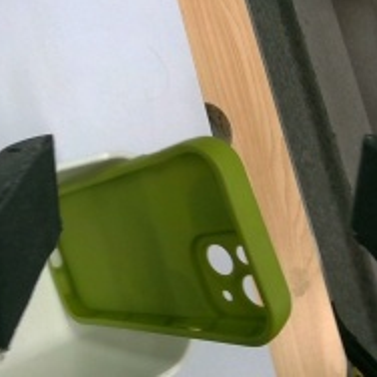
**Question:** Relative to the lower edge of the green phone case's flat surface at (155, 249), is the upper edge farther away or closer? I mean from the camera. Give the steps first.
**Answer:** Normal (right, down, forward): [-0.63, 0.36, -0.69]
Result: closer

